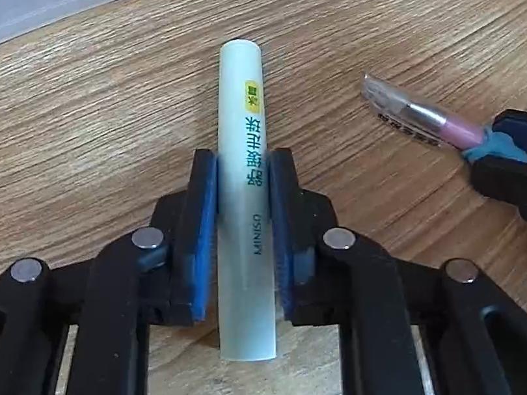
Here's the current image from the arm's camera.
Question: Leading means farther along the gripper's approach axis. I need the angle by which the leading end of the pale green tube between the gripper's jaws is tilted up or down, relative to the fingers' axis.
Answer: 42 degrees up

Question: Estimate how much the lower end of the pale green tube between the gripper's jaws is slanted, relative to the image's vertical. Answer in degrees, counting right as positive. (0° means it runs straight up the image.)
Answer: 1

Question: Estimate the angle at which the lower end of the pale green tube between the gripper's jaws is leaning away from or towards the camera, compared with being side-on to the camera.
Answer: 15 degrees towards

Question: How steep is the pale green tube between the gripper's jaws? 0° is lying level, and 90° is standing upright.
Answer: 2 degrees

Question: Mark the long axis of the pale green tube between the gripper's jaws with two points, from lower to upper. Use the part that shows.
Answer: (245, 361) and (241, 39)

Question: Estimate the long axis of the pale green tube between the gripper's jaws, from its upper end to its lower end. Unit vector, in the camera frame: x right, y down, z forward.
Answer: (0.03, 0.97, -0.23)

